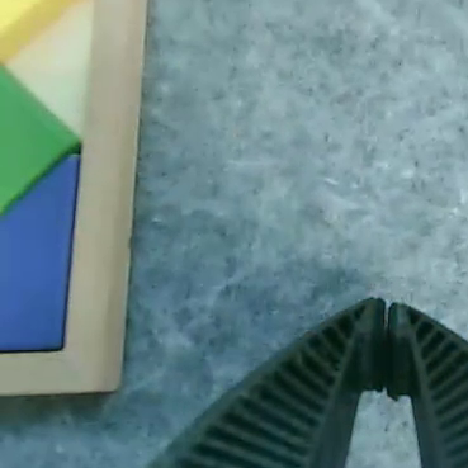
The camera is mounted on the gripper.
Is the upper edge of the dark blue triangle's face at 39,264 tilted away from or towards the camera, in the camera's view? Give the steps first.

Normal (right, down, forward): [-0.27, -0.19, -0.94]
Result: Away from the camera

